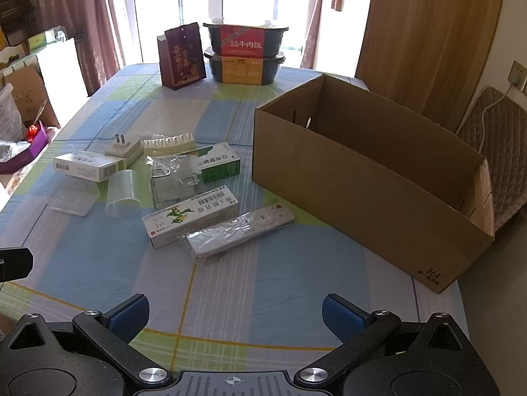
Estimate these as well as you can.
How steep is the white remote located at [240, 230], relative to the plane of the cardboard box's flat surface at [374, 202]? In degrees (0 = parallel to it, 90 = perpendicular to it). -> 70°
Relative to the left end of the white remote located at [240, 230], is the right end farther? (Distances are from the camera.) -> Yes
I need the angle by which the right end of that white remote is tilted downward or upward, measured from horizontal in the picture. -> Upward by 22°
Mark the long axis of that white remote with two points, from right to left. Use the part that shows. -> [292, 208] and [189, 251]
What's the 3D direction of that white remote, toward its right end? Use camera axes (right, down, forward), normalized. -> x=0.80, y=-0.29, z=0.52
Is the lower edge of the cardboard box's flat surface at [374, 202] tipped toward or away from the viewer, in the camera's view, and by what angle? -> Away from the viewer by 35°
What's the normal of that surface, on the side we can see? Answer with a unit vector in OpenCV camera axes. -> x=-0.59, y=0.55, z=-0.59
